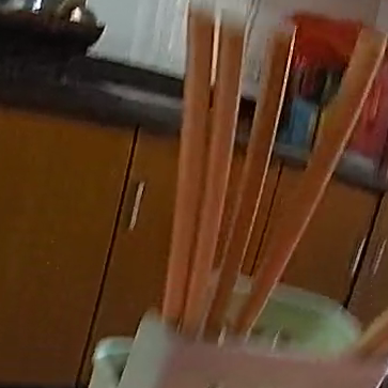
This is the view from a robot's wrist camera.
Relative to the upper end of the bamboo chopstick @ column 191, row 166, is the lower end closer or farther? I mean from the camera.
Farther
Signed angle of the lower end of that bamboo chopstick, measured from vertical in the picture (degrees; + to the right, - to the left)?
-5
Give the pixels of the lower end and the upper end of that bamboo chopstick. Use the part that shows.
column 171, row 324 and column 200, row 9
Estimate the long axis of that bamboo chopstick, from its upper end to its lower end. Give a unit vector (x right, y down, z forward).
[-0.12, 0.79, 0.61]
